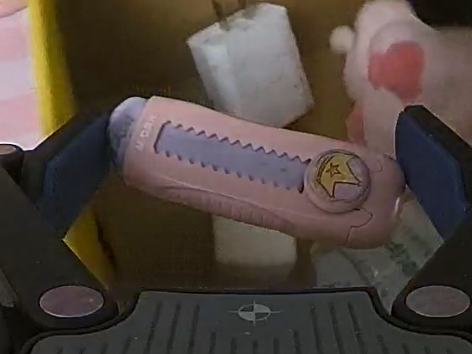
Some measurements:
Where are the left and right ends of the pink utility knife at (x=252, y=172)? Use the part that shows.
(x=107, y=125) and (x=399, y=212)
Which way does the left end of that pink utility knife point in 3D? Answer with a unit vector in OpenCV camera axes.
(-0.94, -0.29, 0.17)
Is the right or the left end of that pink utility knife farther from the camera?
the left end
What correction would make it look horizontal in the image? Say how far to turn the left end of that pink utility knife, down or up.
turn it down by 16°
